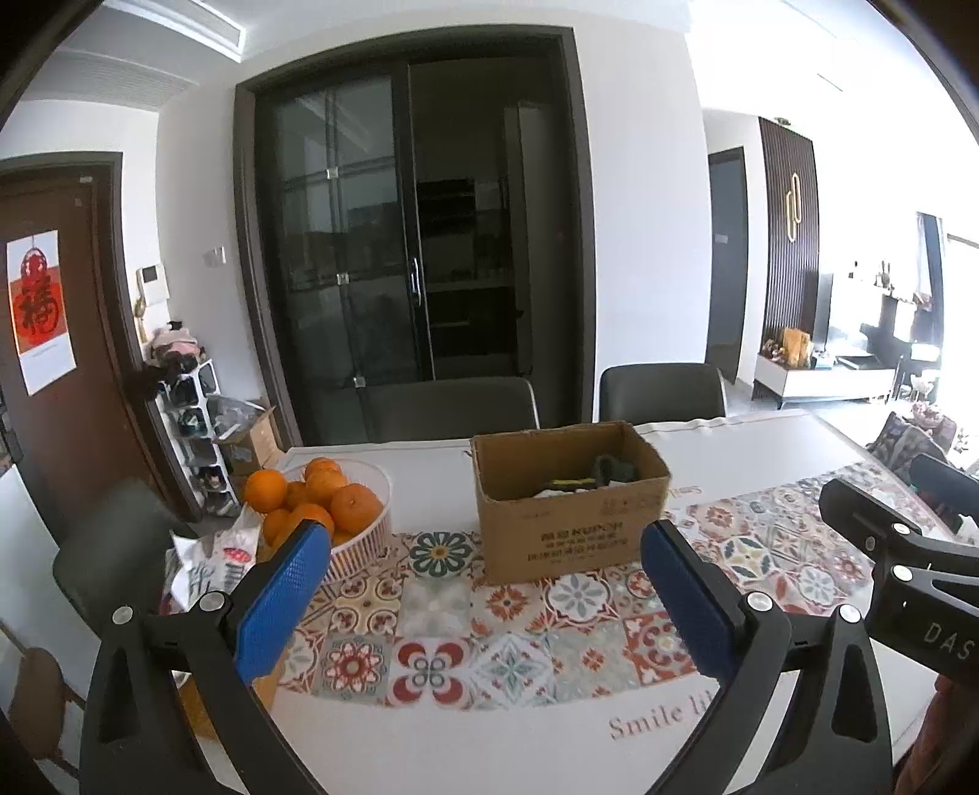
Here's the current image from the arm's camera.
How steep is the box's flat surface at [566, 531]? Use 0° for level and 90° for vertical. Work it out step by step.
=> Normal (right, down, forward): [0.09, 0.40, -0.91]
Up: [-0.06, -0.92, -0.40]
Result: 89°
